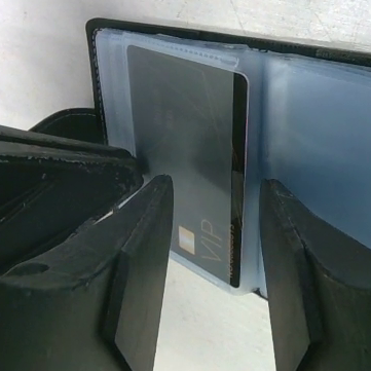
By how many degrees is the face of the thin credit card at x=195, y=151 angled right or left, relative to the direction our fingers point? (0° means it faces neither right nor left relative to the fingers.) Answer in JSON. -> {"direction": "left", "degrees": 40}
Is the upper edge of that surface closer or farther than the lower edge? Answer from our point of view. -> Closer.
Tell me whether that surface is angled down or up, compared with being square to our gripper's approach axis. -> Up.
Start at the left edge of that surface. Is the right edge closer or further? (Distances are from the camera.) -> Closer.
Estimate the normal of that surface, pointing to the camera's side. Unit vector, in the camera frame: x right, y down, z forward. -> [-0.65, 0.41, -0.63]
